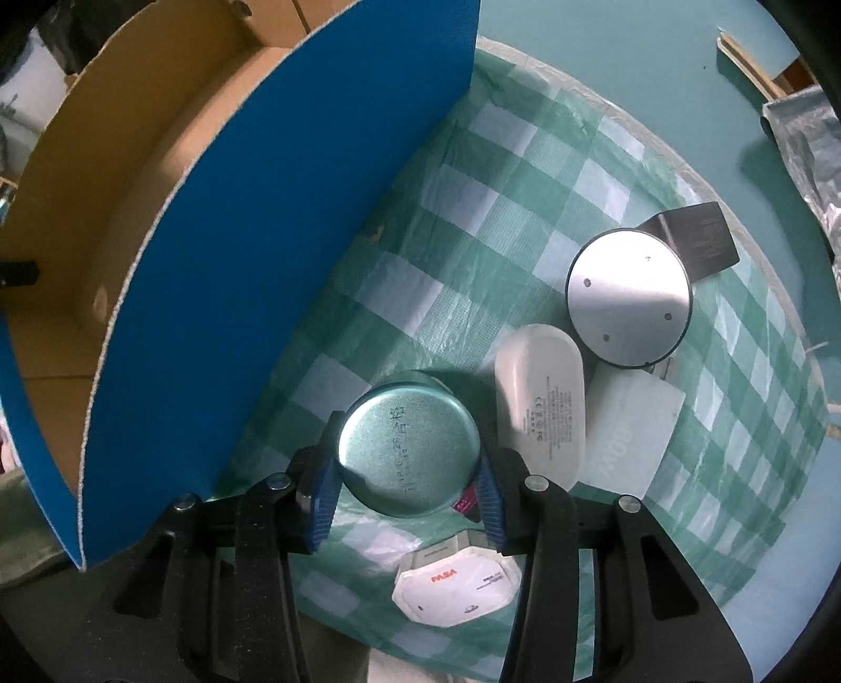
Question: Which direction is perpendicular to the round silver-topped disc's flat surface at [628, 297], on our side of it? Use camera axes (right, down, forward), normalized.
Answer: (-0.66, 0.16, -0.73)

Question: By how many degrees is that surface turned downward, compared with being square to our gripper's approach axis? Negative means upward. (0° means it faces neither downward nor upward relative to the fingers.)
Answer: -2

